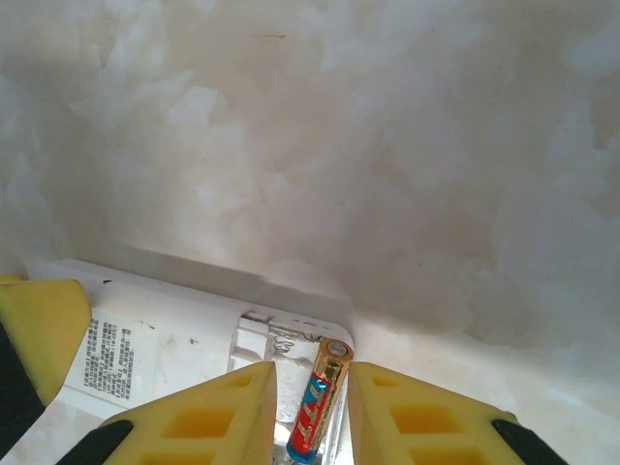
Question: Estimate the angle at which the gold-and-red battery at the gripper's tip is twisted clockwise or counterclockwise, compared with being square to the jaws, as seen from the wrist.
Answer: Clockwise by 20°.

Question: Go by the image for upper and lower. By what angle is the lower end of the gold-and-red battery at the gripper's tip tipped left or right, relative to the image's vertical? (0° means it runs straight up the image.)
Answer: Left by 20°.

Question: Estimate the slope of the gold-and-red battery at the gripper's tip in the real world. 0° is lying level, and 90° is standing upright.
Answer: 3°.

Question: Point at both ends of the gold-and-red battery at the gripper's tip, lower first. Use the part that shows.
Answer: (297, 462) and (340, 340)

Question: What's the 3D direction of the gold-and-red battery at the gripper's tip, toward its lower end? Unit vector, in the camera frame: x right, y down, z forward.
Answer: (-0.32, 0.95, 0.05)

